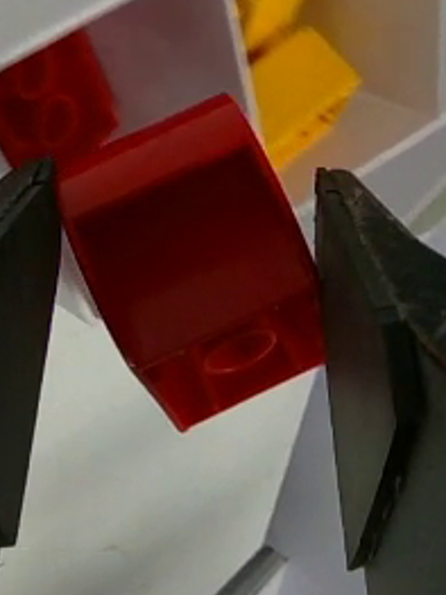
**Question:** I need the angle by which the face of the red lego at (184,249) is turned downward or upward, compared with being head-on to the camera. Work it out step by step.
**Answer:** Normal (right, down, forward): x=0.08, y=0.16, z=-0.98
Result: down by 6 degrees

